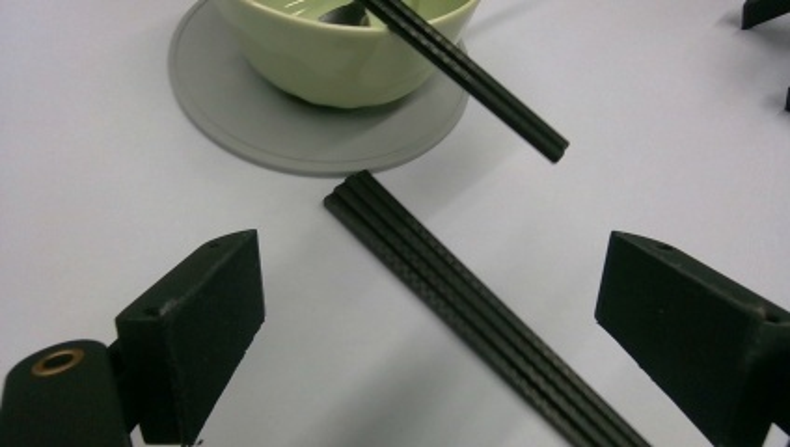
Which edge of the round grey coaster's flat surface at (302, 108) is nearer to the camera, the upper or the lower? Lower
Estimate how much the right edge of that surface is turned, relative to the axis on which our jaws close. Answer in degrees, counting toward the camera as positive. -7
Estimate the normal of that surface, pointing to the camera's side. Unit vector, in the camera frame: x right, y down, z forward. (0.13, -0.47, -0.87)
